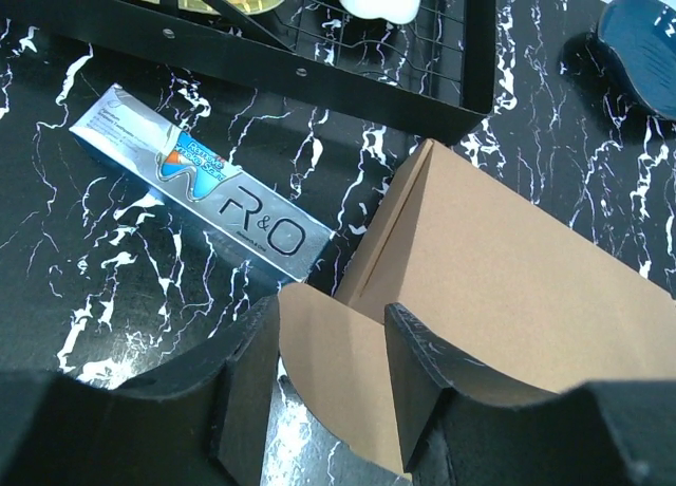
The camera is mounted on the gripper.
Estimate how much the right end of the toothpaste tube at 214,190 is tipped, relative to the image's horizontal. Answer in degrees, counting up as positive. -36
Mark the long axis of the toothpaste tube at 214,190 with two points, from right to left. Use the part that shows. 316,263 and 90,101
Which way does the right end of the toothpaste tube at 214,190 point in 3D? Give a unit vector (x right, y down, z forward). [0.80, 0.59, 0.09]
